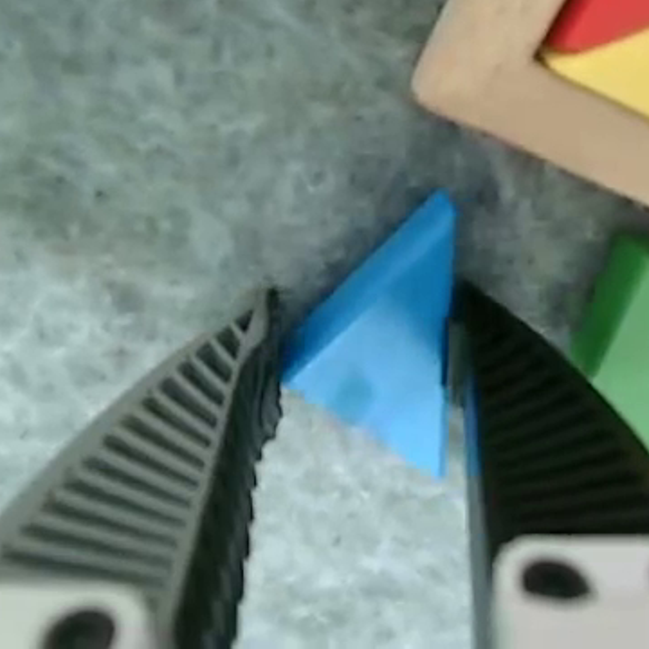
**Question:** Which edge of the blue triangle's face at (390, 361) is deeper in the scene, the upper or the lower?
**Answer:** Lower.

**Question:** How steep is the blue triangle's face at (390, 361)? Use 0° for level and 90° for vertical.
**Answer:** 4°.

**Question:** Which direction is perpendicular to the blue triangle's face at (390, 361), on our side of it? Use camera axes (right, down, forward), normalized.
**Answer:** [0.05, 0.62, -0.78]

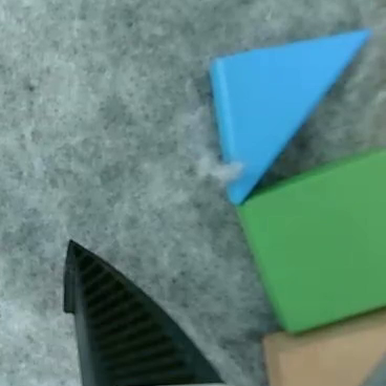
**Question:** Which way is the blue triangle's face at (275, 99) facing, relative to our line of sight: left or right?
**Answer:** Right.

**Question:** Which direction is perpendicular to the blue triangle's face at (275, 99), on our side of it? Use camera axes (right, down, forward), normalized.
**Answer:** [0.18, 0.10, -0.98]

